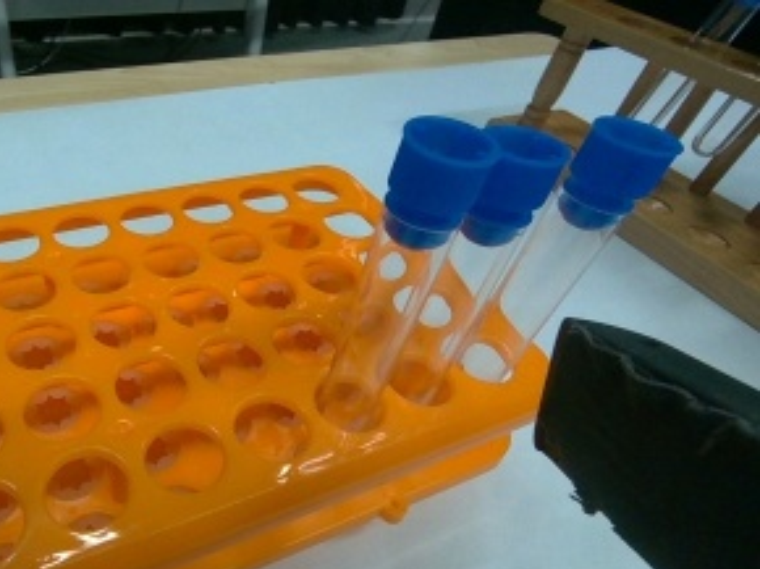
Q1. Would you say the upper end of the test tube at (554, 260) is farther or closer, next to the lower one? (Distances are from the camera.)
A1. Closer

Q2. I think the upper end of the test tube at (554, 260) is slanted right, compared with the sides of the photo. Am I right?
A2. Yes

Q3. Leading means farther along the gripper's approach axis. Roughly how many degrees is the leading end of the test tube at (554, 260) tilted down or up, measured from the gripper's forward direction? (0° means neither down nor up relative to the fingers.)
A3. 62° down

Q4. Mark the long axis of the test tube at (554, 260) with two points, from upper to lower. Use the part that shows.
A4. (647, 124) and (475, 376)

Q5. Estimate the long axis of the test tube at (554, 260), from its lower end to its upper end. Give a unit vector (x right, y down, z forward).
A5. x=0.29, y=-0.73, z=-0.61

